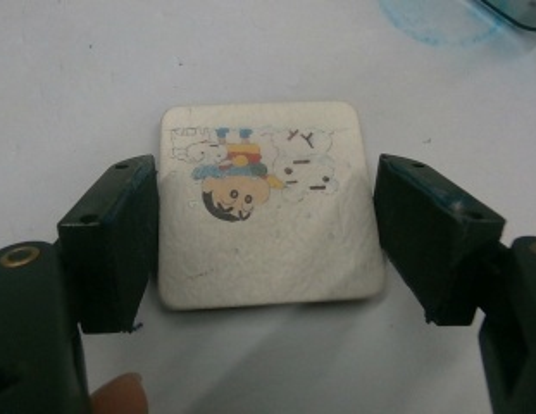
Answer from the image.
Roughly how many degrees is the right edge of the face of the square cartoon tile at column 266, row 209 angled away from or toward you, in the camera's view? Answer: 4 degrees away from me.
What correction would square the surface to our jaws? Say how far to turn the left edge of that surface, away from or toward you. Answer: Turn it 2 degrees away from me.
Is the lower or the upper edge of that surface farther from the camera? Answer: The upper edge.
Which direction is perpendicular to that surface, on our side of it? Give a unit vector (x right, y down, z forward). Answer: [0.08, -0.30, -0.95]
